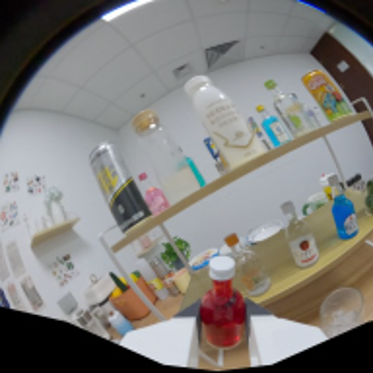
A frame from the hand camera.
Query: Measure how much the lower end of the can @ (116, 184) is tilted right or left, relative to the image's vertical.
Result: Right by 26°.
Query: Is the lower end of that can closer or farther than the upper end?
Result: Closer.
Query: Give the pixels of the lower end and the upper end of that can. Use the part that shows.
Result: (137, 223) and (99, 145)
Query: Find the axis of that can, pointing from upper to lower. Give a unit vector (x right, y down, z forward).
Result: [0.51, 0.86, -0.10]
